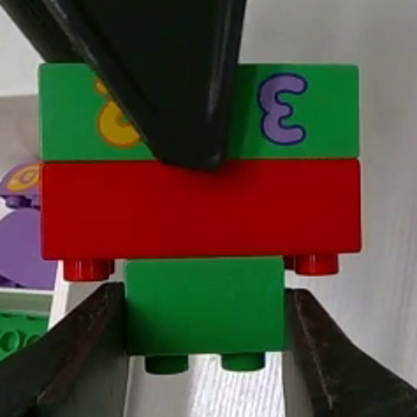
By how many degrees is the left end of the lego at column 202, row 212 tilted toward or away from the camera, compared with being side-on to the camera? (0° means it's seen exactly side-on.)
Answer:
toward the camera by 4 degrees
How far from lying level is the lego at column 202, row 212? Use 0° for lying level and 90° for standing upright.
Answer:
21 degrees
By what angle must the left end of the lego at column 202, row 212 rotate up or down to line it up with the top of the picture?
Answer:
turn it up by 1 degree
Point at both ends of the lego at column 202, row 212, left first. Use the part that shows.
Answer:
column 42, row 214 and column 360, row 210
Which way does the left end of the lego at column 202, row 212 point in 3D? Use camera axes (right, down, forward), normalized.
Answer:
[-1.00, 0.01, -0.07]
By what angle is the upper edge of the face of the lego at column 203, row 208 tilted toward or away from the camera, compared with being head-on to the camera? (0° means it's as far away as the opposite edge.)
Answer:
away from the camera by 1 degree
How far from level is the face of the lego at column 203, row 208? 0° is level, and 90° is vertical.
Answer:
28 degrees
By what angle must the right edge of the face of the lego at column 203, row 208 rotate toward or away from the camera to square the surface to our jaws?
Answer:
turn it toward the camera by 7 degrees
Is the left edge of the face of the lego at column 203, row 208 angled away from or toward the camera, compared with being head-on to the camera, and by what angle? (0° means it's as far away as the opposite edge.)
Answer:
toward the camera by 4 degrees
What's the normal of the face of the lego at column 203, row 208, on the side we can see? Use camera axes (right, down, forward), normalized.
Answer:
[0.07, -0.01, -1.00]
